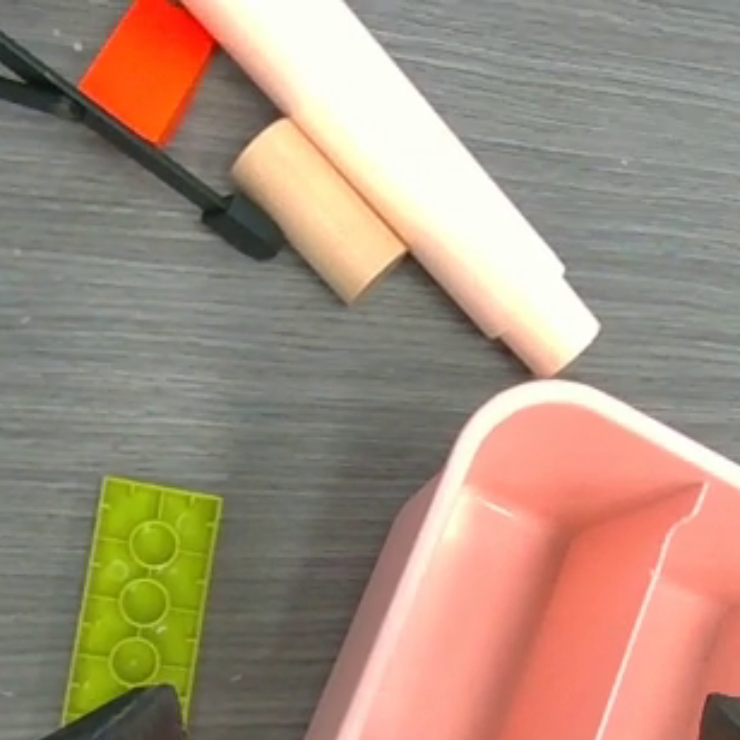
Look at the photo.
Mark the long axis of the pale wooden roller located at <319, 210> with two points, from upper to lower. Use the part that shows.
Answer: <257, 136> and <378, 280>
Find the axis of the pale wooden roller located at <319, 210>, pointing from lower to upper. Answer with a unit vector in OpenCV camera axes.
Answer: [-0.65, -0.76, 0.04]
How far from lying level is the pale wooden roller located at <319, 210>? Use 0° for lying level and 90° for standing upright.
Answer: 1 degree
